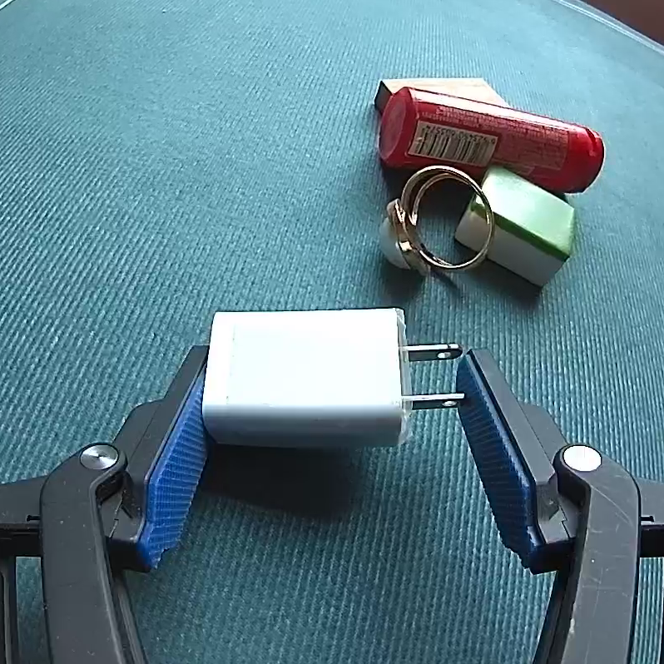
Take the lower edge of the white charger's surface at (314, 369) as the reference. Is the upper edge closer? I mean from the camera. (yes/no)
no
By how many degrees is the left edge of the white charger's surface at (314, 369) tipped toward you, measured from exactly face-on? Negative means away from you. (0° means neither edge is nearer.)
-3
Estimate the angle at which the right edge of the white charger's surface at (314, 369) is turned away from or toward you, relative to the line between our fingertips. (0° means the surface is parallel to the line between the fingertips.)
1° toward
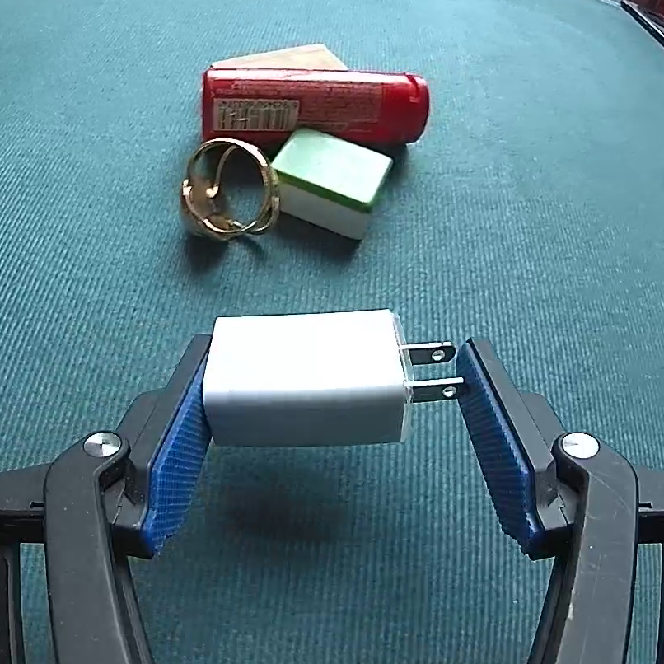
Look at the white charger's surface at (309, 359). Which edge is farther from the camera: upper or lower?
upper
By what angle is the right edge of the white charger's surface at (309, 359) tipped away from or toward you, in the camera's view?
4° toward
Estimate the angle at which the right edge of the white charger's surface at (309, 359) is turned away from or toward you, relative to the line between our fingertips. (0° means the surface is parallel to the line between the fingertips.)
2° toward
